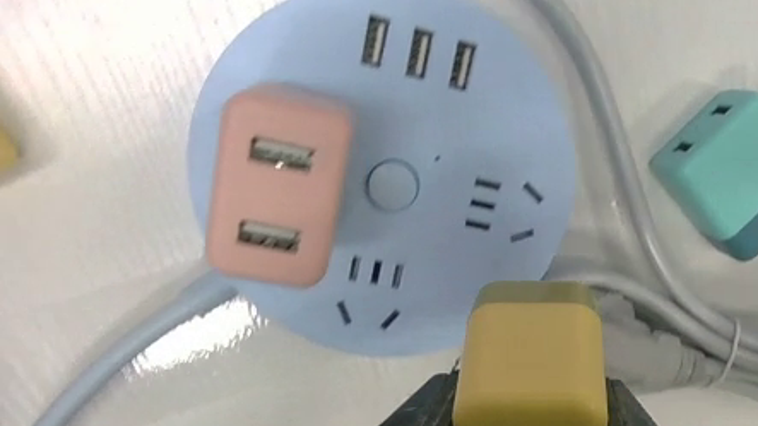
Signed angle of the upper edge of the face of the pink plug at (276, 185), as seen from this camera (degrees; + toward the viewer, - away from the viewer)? 10
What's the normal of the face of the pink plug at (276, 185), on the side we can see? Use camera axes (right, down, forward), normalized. [0.01, 0.21, -0.98]
